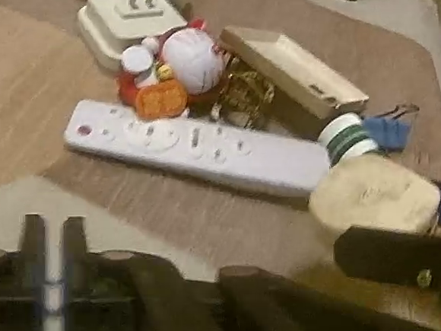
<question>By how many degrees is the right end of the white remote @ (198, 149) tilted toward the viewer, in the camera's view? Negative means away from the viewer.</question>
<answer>-3</answer>
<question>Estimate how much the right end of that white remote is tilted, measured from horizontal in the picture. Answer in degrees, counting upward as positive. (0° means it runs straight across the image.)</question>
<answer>-12</answer>
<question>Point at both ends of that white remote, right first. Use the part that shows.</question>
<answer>(327, 176) and (67, 120)</answer>
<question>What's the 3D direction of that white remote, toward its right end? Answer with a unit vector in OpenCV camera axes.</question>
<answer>[0.97, 0.21, 0.09]</answer>
